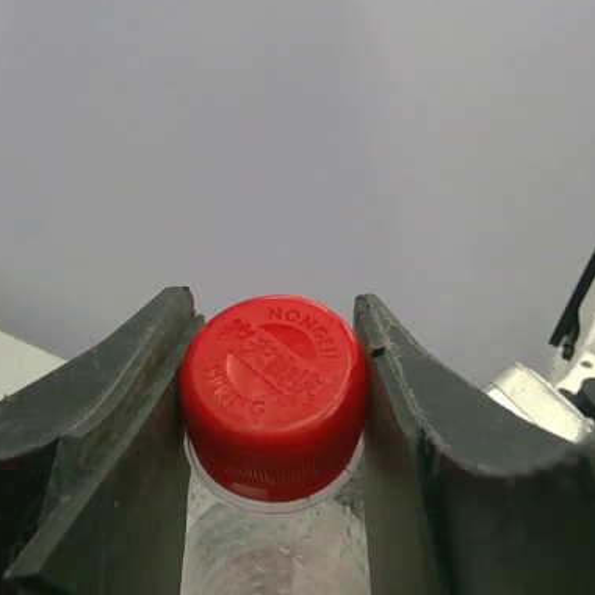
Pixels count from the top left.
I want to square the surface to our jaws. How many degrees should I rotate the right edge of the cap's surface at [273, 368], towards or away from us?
turn it away from us by 1°
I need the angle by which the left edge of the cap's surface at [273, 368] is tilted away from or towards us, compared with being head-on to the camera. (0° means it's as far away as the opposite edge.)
away by 4°
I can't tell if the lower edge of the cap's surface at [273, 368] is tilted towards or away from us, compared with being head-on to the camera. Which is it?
towards
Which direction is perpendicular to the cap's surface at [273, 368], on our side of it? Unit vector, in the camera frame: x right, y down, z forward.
x=-0.02, y=-0.66, z=-0.75
